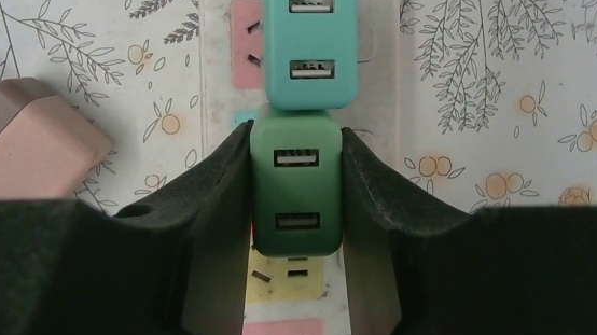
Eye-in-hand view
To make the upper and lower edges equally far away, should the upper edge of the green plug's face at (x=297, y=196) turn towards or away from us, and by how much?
turn it 18° away from us
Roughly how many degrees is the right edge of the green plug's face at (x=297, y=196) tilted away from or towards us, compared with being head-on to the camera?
1° away
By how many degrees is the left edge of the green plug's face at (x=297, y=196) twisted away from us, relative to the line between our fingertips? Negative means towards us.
-2
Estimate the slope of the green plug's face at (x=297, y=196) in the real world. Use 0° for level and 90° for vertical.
5°
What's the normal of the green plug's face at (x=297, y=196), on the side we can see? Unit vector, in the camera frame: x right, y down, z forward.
(0.02, 0.25, -0.97)
